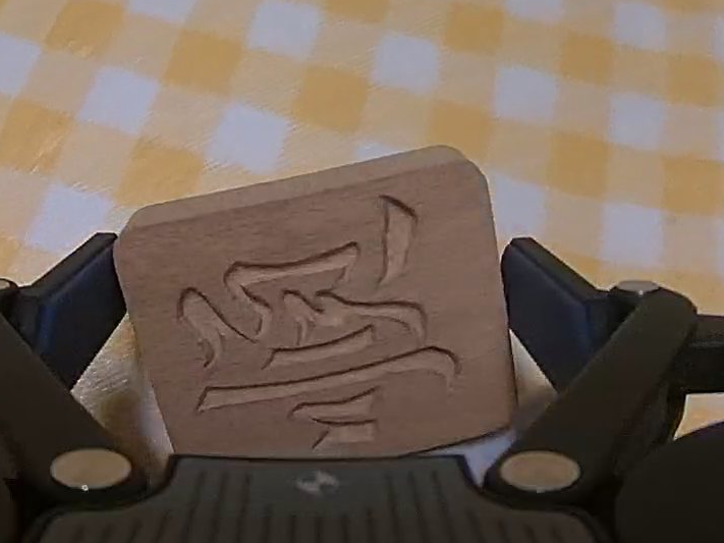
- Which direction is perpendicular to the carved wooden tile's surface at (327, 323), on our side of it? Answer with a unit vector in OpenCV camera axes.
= x=0.08, y=0.27, z=-0.96
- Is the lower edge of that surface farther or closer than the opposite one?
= Farther.
